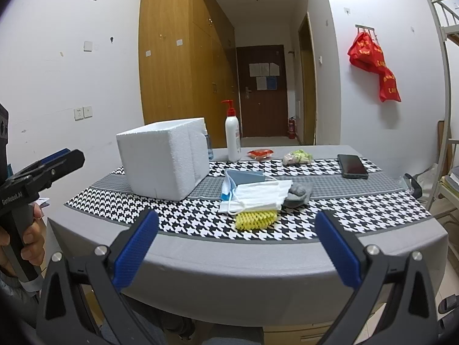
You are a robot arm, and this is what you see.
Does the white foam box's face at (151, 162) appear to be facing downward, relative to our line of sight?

yes

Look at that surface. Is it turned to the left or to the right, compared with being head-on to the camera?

left

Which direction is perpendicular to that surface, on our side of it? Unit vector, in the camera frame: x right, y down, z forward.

x=-0.28, y=0.38, z=-0.88

